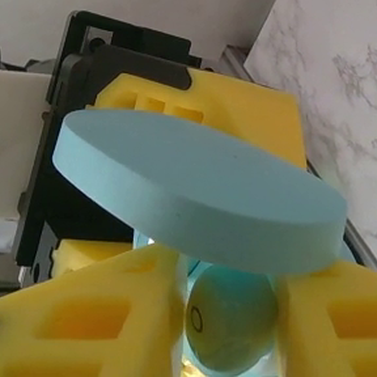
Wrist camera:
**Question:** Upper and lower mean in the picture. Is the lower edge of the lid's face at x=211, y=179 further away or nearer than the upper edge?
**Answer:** Nearer

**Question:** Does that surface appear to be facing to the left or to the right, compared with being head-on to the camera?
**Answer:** To the right

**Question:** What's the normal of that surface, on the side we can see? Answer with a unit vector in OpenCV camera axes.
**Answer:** [0.20, -0.90, -0.40]

